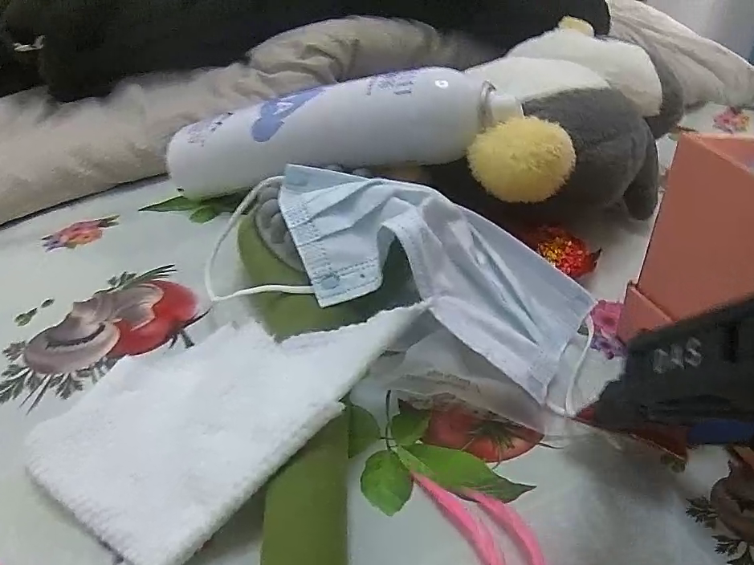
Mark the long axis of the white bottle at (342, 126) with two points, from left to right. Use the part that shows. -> (168, 170) and (520, 105)
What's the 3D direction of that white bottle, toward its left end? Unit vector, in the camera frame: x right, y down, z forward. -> (-0.91, 0.05, 0.41)
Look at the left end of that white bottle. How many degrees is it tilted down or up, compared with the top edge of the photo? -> Down by 11 degrees.
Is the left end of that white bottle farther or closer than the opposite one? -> Farther.
